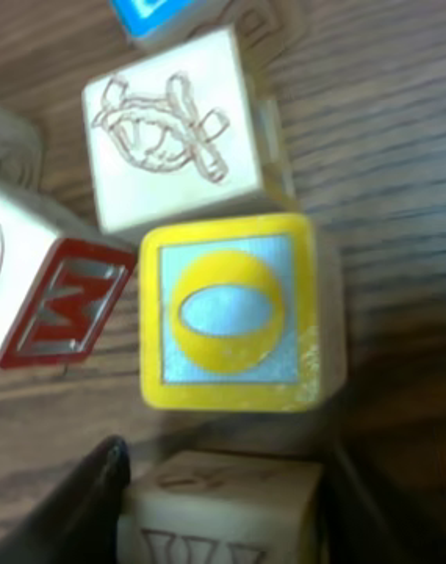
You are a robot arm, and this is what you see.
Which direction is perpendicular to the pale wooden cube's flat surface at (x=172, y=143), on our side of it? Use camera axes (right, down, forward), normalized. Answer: (-0.36, -0.09, -0.93)
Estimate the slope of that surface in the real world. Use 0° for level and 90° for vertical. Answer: 0°
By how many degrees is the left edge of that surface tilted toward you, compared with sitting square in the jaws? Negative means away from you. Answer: -20
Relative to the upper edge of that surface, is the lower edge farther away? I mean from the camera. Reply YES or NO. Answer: NO
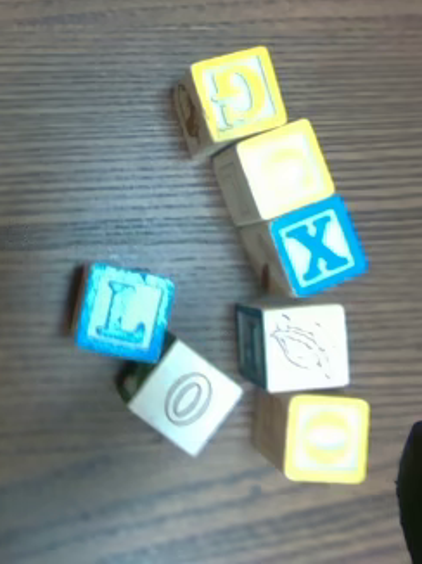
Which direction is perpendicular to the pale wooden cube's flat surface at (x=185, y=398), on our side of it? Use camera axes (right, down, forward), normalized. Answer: (0.28, 0.04, -0.96)
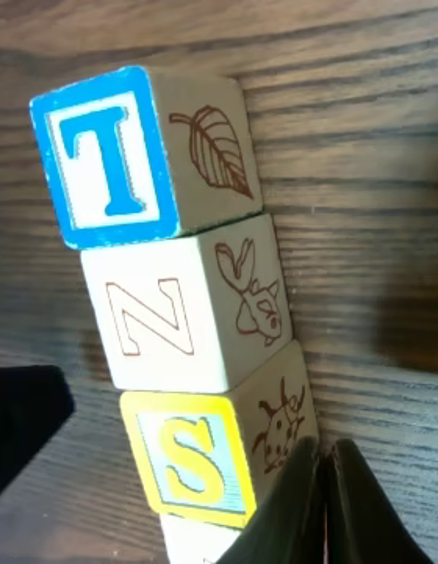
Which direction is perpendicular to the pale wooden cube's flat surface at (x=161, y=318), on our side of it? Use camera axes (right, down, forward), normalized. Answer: (-0.54, 0.26, -0.80)
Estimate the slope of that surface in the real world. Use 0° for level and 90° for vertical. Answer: 1°
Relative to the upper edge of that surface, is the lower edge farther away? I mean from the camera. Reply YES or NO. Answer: YES
